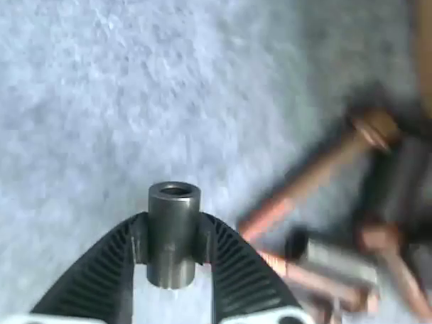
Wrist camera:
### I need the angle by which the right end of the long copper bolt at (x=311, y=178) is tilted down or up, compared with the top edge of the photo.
39° up

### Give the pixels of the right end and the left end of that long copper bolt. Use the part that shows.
(x=389, y=115) and (x=241, y=235)

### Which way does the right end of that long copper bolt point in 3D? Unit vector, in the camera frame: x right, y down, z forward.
(0.74, -0.66, -0.15)

